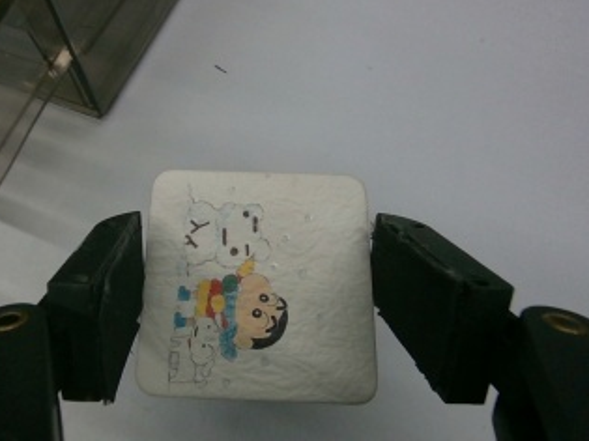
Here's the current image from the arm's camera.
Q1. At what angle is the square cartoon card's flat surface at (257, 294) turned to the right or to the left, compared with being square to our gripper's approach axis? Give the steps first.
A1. Normal (right, down, forward): (0.13, -0.27, -0.96)
Fingers: (-0.17, -0.32, 0.93)
Result: to the left by 3 deg

